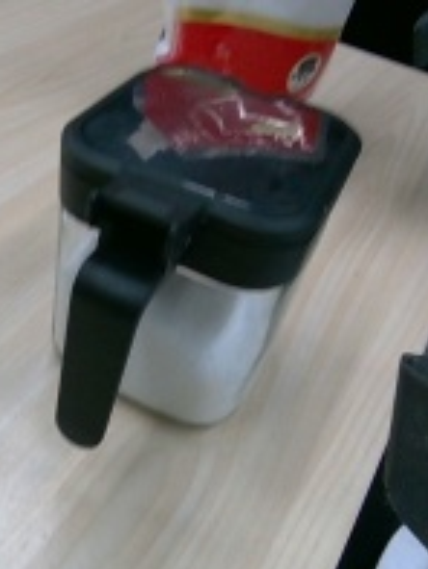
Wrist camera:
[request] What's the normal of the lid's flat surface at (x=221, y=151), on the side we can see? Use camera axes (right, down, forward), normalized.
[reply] (0.23, -0.69, -0.68)
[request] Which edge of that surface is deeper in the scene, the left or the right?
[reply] right
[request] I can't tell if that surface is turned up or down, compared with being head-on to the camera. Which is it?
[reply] up
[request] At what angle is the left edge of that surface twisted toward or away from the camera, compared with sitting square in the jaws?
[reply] 7 degrees toward
